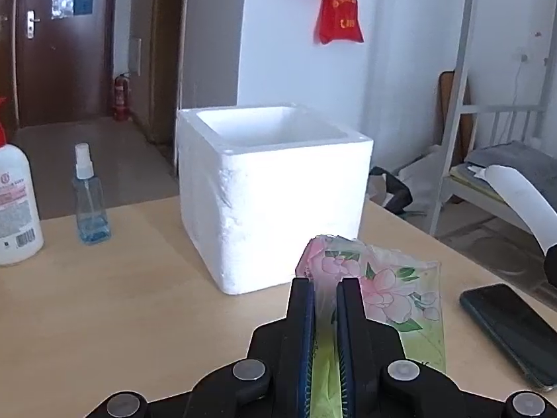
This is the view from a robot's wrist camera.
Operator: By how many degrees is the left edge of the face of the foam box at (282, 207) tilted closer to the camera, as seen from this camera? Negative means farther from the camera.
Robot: 30
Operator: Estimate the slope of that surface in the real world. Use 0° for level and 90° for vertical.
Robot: 89°.
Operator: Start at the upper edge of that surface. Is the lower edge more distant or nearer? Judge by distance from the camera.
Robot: More distant.
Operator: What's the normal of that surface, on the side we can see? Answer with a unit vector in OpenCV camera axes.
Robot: (0.44, 0.44, -0.79)
